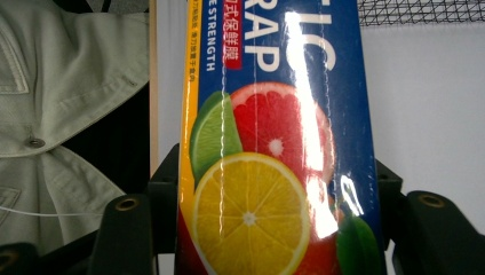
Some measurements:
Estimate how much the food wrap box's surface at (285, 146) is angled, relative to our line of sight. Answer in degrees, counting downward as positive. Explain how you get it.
Normal (right, down, forward): [-0.01, -0.23, -0.97]
Result: -11
